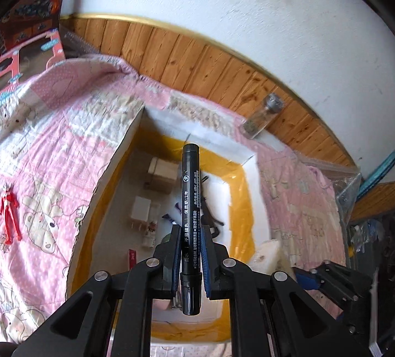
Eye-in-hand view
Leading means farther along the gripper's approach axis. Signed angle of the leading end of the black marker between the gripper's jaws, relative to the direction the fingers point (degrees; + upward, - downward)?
57
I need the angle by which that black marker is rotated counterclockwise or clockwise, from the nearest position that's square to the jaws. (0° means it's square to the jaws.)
0°
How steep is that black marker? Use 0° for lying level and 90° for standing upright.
13°
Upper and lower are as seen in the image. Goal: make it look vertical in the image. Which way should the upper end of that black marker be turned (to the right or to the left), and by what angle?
0°
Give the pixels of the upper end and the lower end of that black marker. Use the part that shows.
(191, 143) and (190, 315)
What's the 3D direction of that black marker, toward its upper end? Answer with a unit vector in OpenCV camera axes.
x=-0.01, y=-0.94, z=0.34
